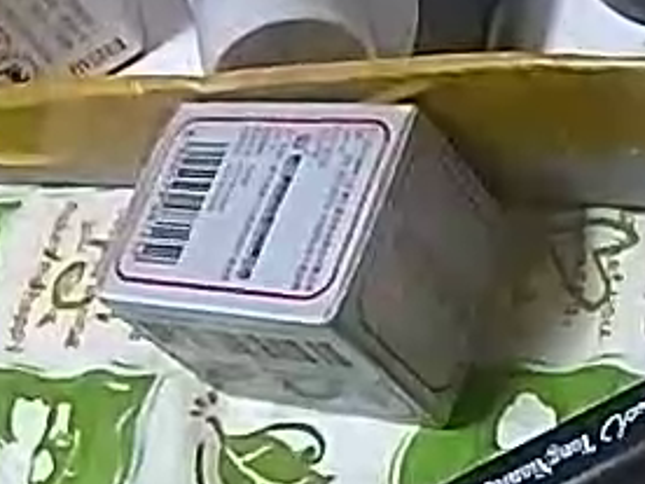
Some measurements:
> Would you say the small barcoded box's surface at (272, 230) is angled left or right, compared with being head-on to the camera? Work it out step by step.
Normal (right, down, forward): x=-0.51, y=-0.50, z=-0.70
Result: left
